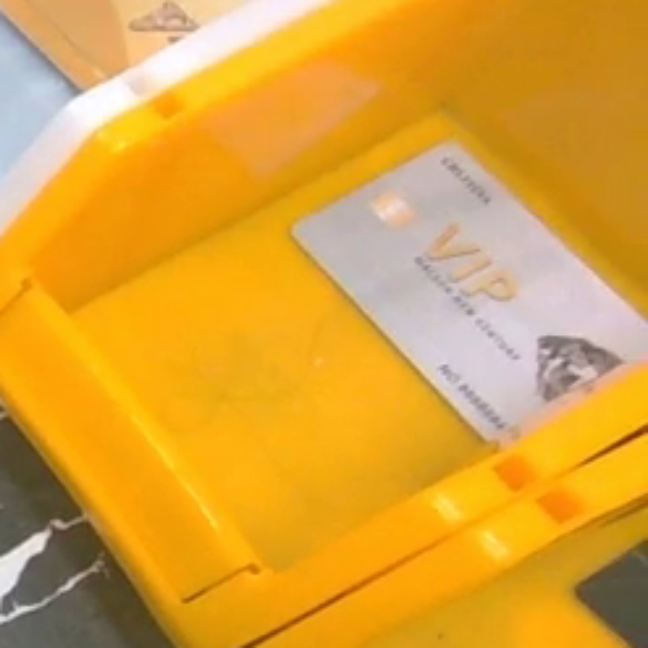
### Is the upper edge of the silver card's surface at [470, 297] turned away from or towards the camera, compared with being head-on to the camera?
Away from the camera.

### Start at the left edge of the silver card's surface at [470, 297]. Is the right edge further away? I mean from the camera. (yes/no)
Yes.

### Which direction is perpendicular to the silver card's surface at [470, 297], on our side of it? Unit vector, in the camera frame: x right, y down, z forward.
[0.34, -0.46, -0.82]

